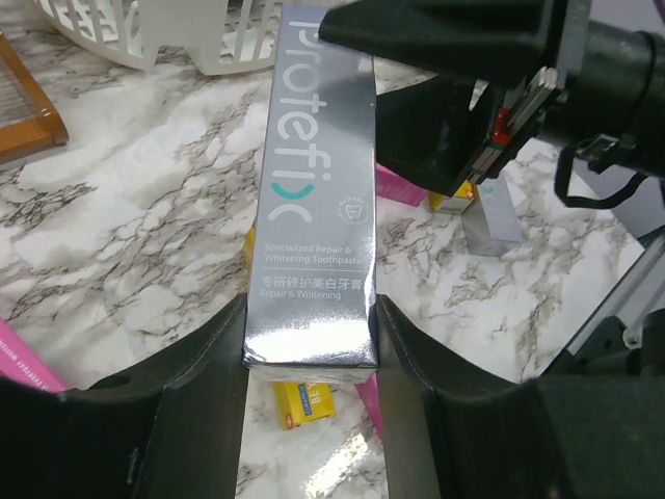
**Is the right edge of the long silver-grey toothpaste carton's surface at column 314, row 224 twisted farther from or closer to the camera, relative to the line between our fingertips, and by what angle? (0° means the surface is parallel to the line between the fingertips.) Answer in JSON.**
{"direction": "farther", "degrees": 3}

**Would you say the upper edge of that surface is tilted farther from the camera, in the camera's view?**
Yes

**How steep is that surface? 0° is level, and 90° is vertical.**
16°

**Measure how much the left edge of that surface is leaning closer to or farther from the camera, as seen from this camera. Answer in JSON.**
{"direction": "none", "degrees": 0}

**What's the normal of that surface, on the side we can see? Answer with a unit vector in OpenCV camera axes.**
x=0.05, y=-0.44, z=-0.90

